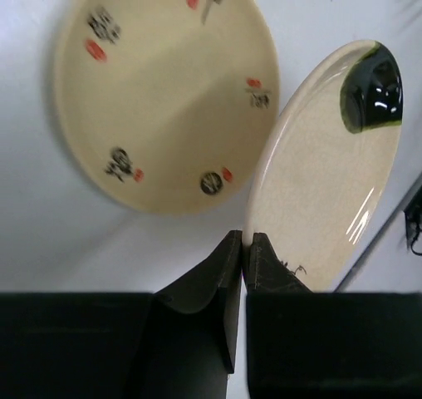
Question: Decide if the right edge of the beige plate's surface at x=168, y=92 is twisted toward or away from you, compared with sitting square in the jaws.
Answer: Away.

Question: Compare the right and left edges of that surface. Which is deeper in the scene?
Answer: Right.

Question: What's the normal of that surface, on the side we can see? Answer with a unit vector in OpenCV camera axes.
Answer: x=0.57, y=0.29, z=-0.77

